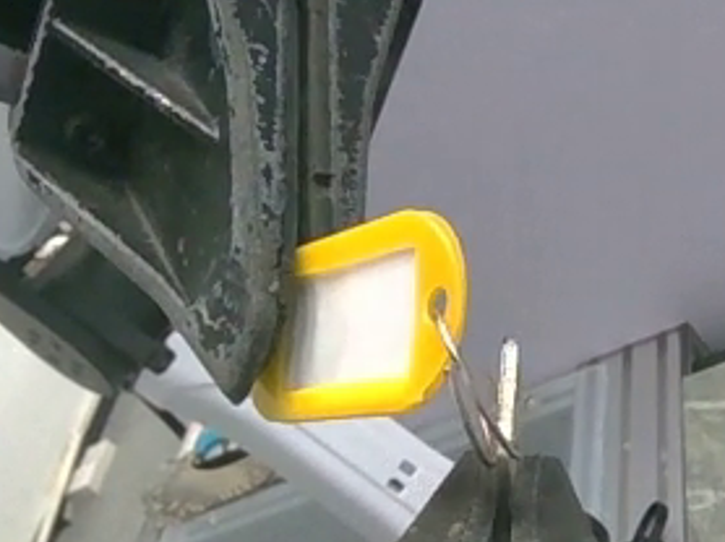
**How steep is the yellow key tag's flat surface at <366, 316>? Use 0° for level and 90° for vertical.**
35°

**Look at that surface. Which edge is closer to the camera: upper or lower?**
lower

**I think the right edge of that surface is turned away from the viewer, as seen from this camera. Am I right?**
nope

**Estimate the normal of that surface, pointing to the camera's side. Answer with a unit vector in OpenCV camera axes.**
x=-0.83, y=-0.14, z=-0.54

